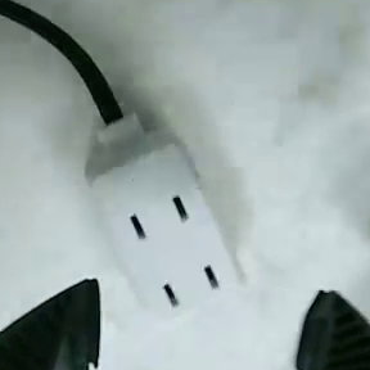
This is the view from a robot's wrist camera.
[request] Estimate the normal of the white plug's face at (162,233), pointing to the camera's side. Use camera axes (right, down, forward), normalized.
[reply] x=0.18, y=0.34, z=-0.92
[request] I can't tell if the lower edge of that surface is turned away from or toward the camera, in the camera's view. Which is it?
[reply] Away.
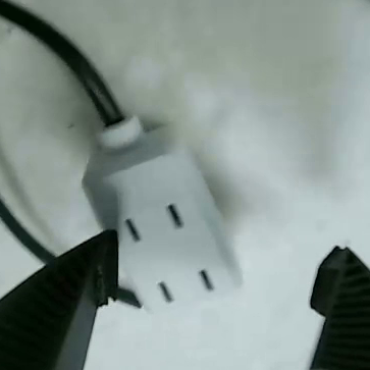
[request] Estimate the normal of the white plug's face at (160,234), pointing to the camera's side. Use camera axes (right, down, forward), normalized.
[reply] x=0.03, y=0.46, z=-0.89
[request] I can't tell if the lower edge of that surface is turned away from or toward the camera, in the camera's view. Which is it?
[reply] Away.
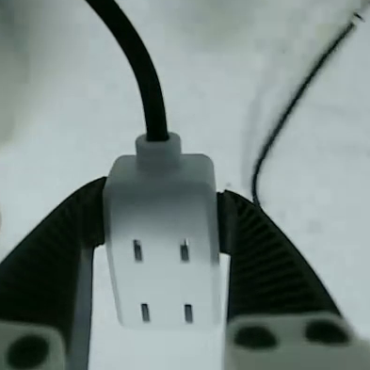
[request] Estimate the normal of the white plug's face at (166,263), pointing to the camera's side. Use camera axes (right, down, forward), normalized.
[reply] x=-0.03, y=0.37, z=-0.93
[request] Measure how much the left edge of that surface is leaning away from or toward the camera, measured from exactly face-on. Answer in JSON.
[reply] {"direction": "away", "degrees": 5}
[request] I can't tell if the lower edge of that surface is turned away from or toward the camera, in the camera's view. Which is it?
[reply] Away.
